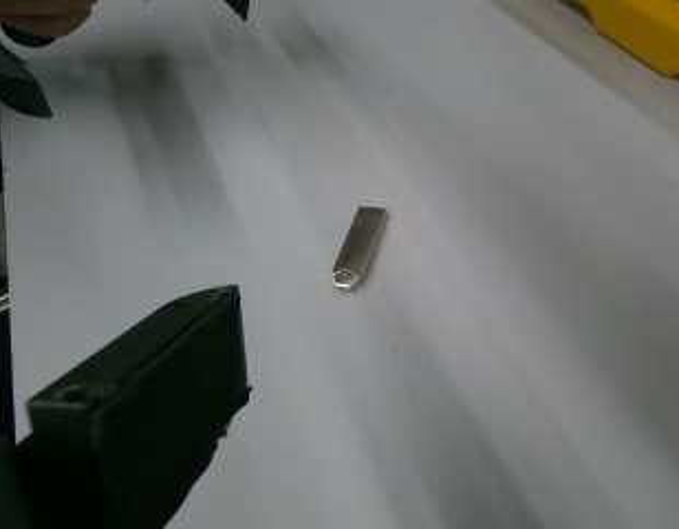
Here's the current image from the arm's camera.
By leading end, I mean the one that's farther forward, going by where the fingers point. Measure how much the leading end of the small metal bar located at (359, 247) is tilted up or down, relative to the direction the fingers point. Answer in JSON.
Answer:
{"direction": "up", "degrees": 41}
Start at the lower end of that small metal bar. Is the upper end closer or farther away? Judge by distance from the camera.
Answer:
farther away
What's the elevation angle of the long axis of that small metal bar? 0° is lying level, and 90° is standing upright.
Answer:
0 deg
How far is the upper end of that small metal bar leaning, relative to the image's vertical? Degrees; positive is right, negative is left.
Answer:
22
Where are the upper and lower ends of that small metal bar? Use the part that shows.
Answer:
(376, 206) and (342, 289)
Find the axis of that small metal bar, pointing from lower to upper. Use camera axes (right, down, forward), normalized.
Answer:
(0.35, -0.83, 0.44)
